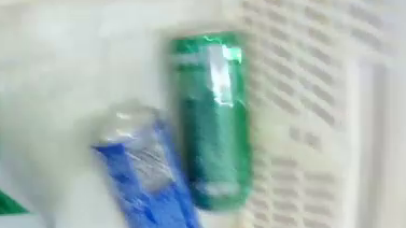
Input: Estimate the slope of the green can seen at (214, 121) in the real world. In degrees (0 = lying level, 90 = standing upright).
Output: 8°
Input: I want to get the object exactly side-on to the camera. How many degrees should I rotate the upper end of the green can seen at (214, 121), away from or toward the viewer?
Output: Turn it 5° away from the viewer
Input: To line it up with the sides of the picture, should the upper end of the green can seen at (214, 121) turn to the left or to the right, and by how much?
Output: Turn it 6° right
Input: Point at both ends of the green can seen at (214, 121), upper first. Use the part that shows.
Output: (201, 33) and (221, 210)
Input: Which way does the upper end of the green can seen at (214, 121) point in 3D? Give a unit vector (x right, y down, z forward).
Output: [-0.11, -0.99, -0.06]
